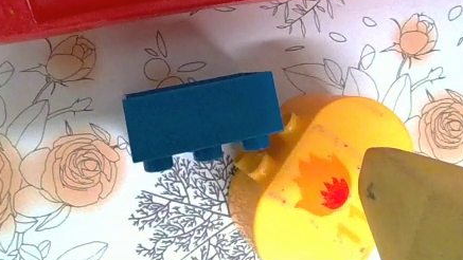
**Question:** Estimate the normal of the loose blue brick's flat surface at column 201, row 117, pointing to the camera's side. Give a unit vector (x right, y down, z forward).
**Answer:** (0.25, 0.10, -0.96)

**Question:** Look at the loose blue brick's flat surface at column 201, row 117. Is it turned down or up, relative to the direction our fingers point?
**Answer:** up

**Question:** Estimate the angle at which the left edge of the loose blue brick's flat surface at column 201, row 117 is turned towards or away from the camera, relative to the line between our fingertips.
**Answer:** 7 degrees towards

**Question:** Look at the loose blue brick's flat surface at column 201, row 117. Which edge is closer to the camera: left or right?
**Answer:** left

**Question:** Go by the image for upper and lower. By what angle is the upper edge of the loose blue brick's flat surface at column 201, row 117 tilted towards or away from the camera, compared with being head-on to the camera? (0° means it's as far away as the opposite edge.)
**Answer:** 4 degrees towards

